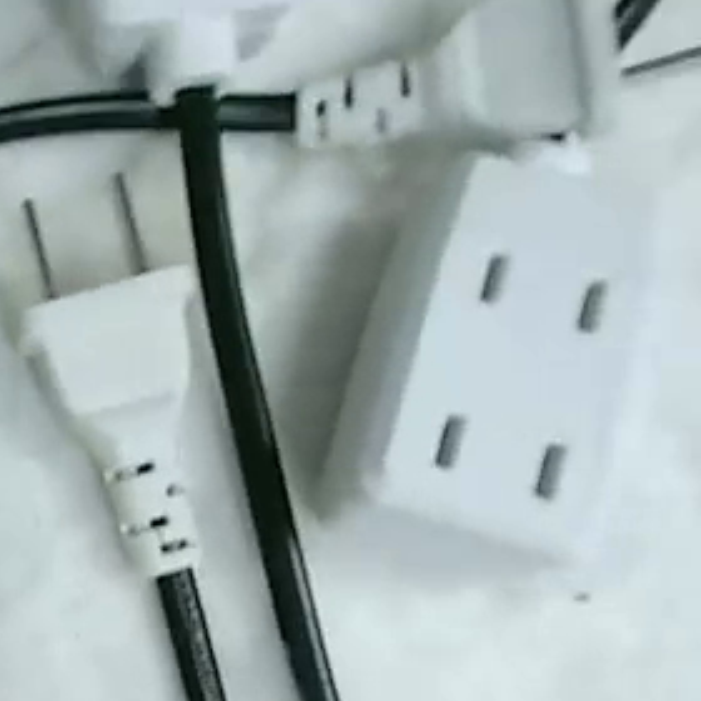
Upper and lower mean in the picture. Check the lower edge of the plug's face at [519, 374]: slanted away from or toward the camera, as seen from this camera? Toward the camera
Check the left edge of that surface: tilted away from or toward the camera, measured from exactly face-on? Toward the camera
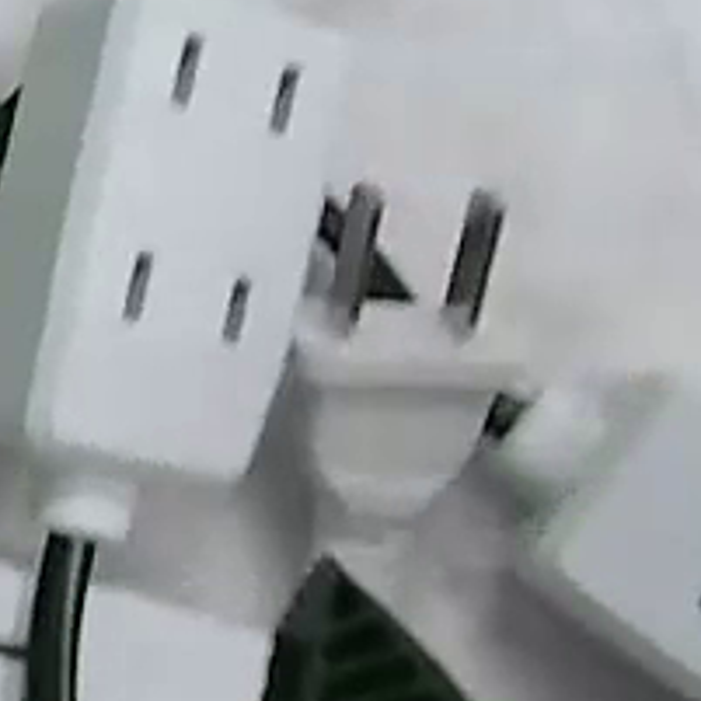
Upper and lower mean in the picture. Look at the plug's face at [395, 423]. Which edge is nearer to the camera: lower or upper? The upper edge
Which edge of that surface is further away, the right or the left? The left edge
